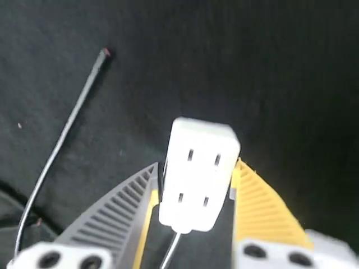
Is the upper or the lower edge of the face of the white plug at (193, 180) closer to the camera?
The upper edge

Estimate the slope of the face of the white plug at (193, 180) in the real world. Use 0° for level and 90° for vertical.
6 degrees

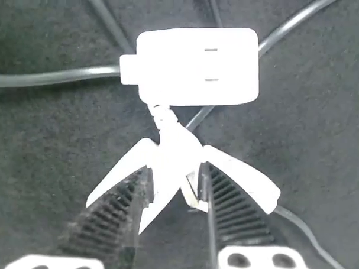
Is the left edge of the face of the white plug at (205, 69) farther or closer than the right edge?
Closer

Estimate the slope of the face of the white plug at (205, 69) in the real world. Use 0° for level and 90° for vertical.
4 degrees

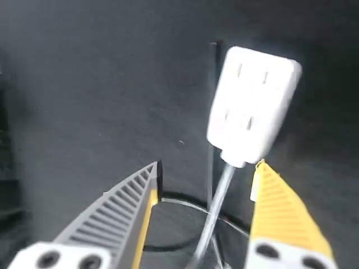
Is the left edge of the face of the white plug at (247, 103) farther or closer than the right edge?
Farther

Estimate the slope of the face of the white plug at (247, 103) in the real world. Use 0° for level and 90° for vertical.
2 degrees

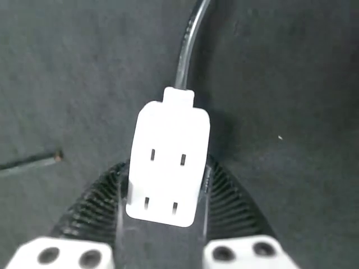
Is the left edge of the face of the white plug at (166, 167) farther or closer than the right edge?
Farther

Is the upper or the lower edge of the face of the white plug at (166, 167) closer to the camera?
The upper edge

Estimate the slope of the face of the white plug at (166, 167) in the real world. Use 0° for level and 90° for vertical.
13 degrees

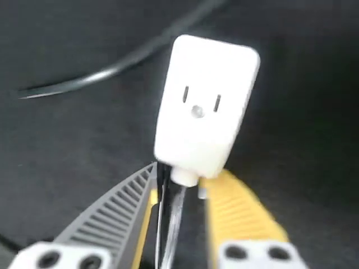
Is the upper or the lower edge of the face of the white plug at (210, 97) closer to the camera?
The upper edge

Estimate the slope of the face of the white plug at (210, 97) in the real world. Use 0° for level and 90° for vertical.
2 degrees

